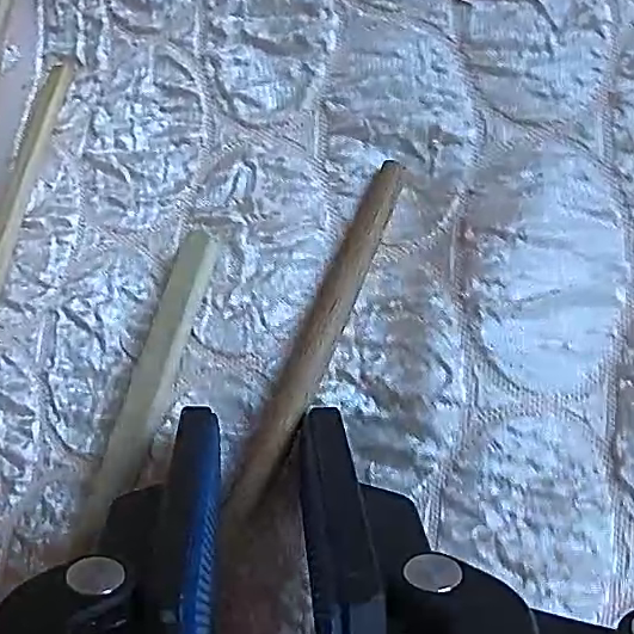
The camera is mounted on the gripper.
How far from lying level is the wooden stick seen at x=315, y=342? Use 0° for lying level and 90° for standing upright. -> 0°
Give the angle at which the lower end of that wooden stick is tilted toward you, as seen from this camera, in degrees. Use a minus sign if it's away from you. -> 7
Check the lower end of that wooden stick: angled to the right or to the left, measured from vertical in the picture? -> to the left
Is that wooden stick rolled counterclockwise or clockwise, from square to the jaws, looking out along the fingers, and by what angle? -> 28° clockwise
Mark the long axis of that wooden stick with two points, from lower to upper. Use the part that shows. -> x=230, y=521 and x=395, y=161
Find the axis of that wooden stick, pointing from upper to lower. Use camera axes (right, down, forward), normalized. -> x=-0.41, y=0.90, z=-0.15
